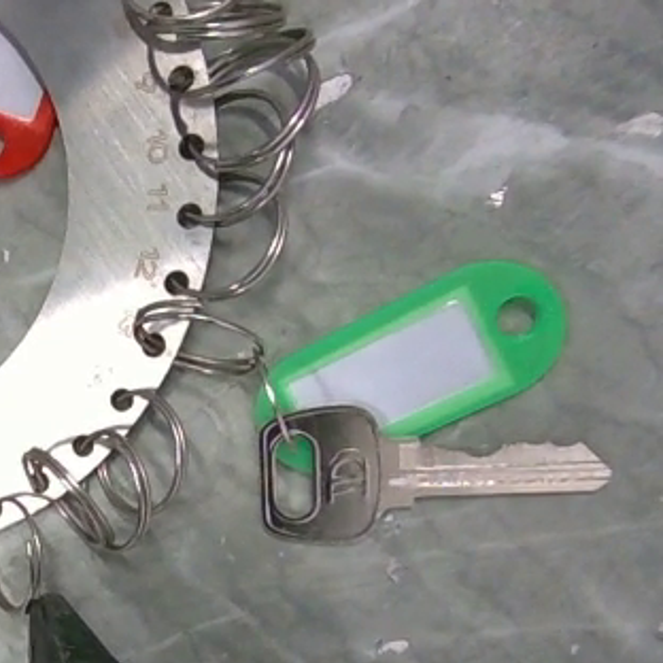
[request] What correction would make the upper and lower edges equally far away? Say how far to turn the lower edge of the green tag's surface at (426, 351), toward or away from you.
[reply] turn it toward me by 1°
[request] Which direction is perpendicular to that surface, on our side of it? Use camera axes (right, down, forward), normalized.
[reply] [0.01, 0.00, -1.00]
